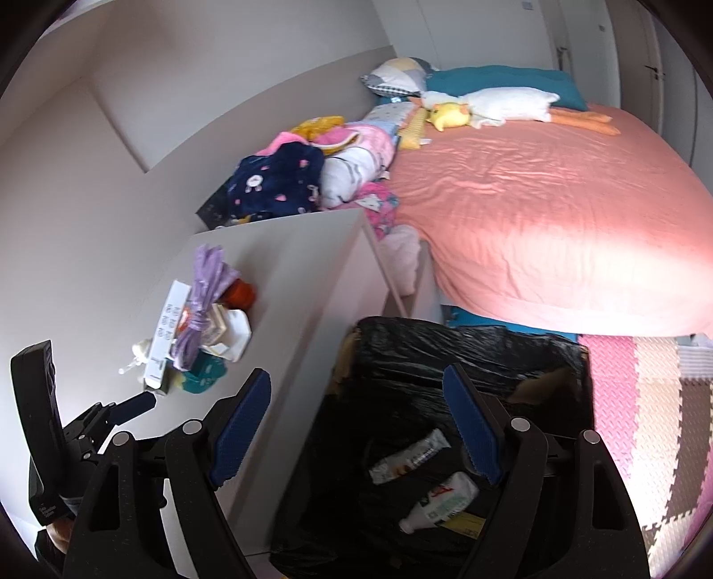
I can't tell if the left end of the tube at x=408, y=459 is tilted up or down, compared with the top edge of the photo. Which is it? Down
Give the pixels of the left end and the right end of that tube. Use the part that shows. x=370, y=478 and x=444, y=436
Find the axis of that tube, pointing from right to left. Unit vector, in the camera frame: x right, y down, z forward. [-0.85, 0.53, -0.04]
